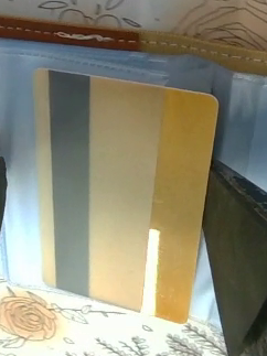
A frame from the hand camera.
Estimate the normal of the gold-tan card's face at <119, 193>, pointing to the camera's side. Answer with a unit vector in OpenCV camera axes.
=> [-0.25, 0.50, -0.83]
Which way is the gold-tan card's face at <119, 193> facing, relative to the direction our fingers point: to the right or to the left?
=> Left
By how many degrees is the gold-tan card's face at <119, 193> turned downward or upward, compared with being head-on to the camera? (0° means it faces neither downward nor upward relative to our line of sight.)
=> Down by 33°
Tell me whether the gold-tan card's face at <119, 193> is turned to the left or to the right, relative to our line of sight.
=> Left
